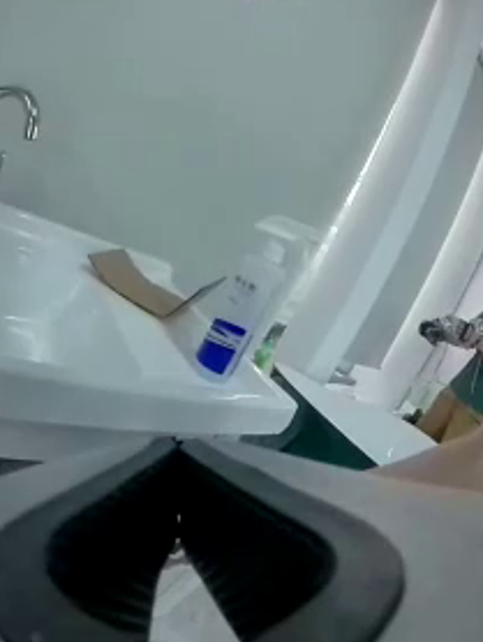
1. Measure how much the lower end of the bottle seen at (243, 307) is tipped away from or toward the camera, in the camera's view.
8 degrees away
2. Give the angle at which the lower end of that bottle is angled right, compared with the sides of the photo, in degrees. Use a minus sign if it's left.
-28
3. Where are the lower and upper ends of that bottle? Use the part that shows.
(207, 373) and (277, 240)
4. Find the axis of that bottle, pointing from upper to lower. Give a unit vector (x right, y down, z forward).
x=-0.46, y=0.87, z=0.18
